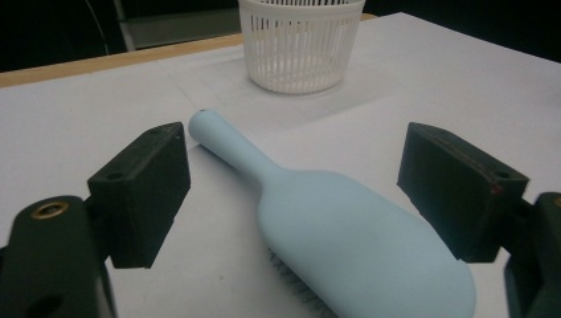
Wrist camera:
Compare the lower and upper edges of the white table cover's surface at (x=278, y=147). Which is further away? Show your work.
Normal (right, down, forward): x=0.06, y=-0.75, z=-0.66
Result: Upper
